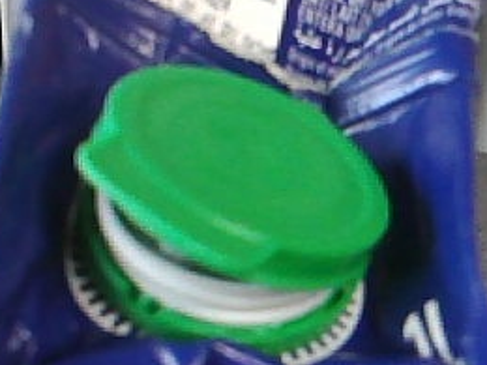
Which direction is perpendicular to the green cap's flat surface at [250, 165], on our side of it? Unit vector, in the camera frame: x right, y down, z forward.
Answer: [0.37, -0.72, -0.59]
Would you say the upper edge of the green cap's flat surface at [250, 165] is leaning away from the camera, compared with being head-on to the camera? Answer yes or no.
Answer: yes
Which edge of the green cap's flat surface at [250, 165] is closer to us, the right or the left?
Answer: the left edge
